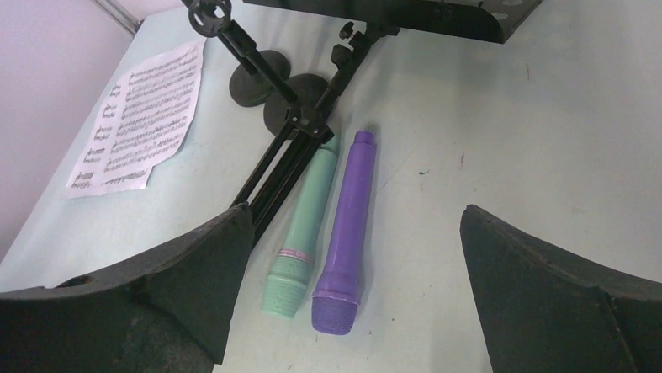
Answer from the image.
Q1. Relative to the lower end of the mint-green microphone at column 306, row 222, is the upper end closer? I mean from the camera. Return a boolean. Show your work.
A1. Ends: upper column 332, row 135; lower column 279, row 316
Axis, lower to upper (right, down, forward): (0.23, -0.87, 0.43)
Result: false

